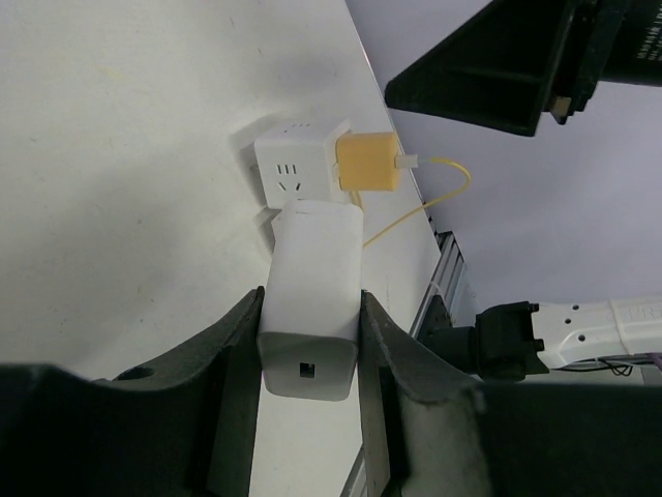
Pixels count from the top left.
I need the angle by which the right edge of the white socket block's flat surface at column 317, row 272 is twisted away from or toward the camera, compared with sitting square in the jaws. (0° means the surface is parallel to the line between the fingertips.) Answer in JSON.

{"direction": "away", "degrees": 4}

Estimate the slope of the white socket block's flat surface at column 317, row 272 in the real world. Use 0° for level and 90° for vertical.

52 deg

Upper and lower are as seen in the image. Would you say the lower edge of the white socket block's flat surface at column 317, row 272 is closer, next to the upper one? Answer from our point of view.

yes

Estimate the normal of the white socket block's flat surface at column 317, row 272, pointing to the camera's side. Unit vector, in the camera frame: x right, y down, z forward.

(0.07, -0.60, -0.80)

